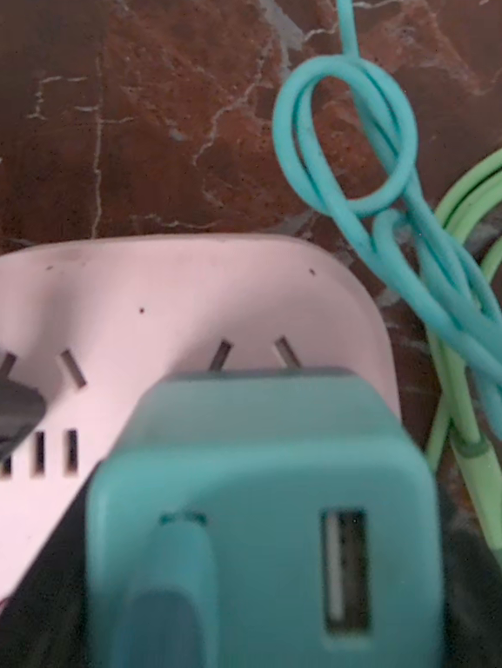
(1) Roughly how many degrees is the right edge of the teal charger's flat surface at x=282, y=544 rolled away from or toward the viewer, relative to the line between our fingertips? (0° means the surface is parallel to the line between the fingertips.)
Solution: 1 deg toward the viewer
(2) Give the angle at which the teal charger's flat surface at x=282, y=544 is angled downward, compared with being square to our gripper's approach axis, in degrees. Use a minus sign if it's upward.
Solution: -38
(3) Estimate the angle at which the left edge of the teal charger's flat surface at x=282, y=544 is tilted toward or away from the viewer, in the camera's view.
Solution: 3 deg toward the viewer
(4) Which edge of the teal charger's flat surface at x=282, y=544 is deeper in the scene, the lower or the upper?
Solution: The lower edge
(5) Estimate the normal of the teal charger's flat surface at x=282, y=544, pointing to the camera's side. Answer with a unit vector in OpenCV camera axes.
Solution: (-0.01, 0.09, -1.00)
